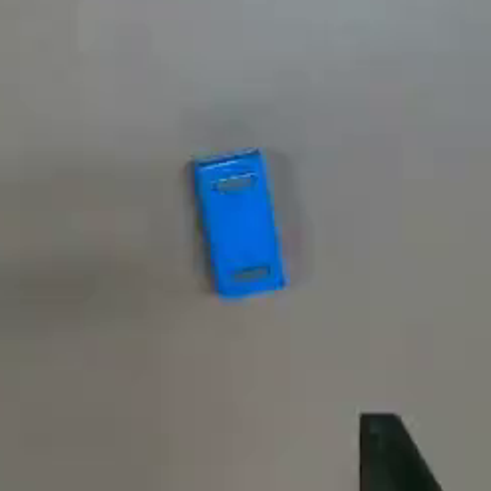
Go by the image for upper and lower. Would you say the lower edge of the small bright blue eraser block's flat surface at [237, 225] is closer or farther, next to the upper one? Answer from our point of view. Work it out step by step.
Normal (right, down, forward): x=0.13, y=0.24, z=-0.96
Result: farther
